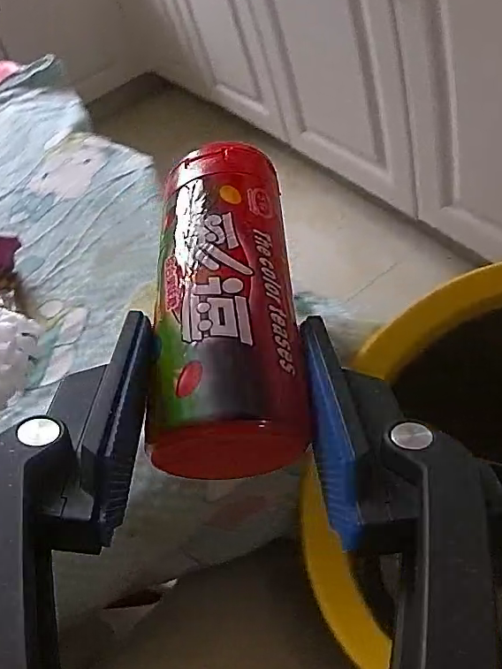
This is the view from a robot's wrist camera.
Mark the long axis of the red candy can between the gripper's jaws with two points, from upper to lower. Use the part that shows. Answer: <222, 142> and <227, 478>
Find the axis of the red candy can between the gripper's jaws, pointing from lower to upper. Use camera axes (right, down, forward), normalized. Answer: [-0.04, -0.87, 0.49]
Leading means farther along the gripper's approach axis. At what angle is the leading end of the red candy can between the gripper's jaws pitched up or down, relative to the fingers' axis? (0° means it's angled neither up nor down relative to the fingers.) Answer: 31° up
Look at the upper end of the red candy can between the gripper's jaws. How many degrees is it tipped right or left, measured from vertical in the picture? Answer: 1° left
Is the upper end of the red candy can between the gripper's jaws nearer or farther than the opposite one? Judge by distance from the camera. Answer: Farther
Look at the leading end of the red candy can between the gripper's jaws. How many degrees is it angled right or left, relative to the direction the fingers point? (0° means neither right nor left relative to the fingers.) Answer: 1° left
